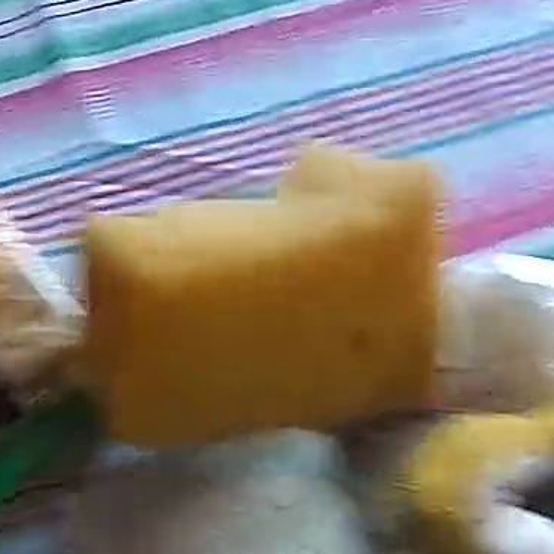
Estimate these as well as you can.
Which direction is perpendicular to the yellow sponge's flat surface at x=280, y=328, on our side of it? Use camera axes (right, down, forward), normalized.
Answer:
(0.46, 0.25, -0.85)
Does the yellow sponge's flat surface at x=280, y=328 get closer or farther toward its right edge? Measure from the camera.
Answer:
farther
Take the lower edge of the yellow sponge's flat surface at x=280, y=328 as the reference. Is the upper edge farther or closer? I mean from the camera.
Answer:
closer
